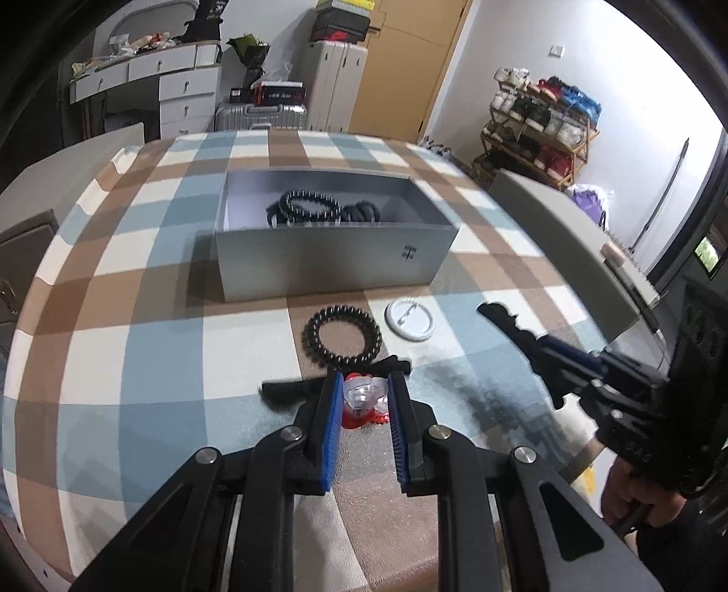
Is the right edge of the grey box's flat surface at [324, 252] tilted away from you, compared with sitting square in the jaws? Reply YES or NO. YES
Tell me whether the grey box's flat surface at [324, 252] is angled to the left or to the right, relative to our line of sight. To the right.
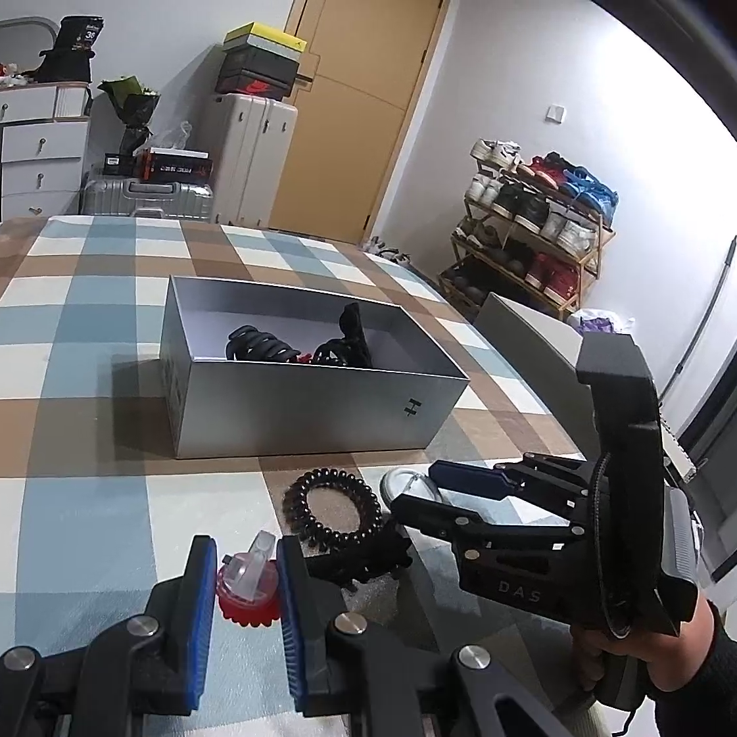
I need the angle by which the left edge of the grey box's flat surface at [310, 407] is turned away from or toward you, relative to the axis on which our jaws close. Toward me by 14 degrees.
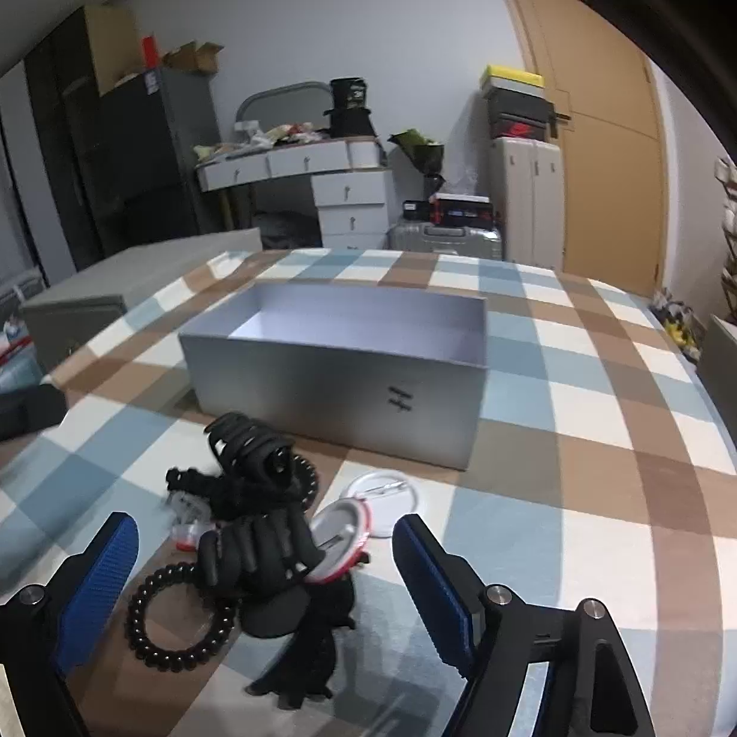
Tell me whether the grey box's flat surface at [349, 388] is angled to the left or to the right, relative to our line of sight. To the left.
